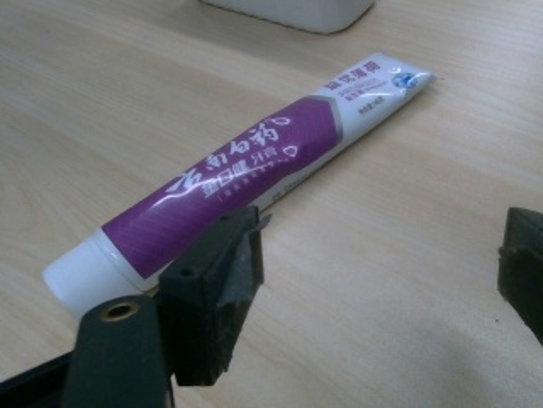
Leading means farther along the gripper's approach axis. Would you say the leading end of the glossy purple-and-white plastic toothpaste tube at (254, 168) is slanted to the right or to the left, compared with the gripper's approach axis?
to the right

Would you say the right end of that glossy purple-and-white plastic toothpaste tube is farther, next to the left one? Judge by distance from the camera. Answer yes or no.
yes

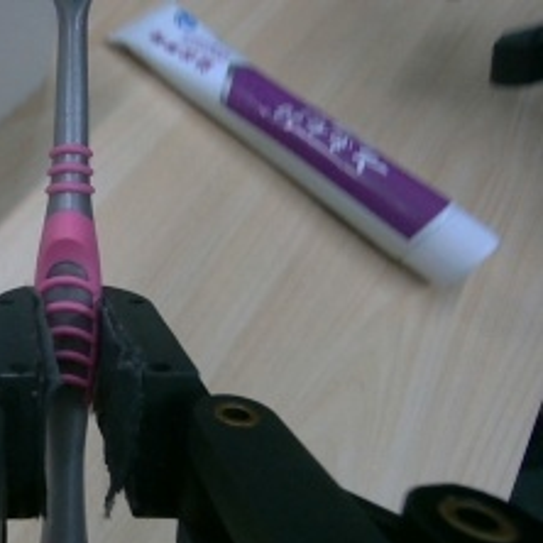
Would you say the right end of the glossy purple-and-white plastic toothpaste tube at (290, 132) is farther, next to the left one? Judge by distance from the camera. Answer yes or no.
no

